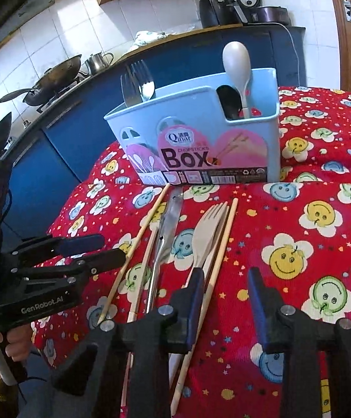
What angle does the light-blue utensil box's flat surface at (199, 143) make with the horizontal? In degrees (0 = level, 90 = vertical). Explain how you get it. Normal (right, down, forward): x=-0.33, y=0.76, z=-0.55
Up: x=-0.41, y=-0.63, z=-0.66
Result: 89°.
